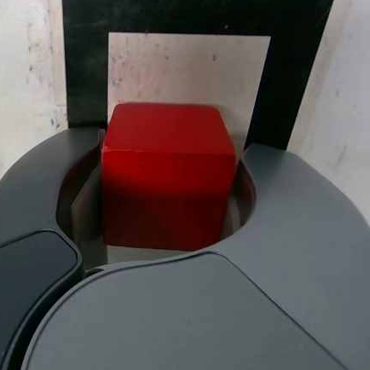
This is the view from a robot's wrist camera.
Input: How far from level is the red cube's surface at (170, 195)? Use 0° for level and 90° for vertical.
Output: 7 degrees
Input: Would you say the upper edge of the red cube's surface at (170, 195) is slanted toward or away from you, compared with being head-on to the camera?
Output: Toward
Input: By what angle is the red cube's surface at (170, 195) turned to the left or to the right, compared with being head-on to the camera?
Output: 3 degrees right
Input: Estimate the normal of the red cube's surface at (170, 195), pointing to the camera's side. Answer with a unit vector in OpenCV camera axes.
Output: x=0.08, y=0.44, z=-0.90
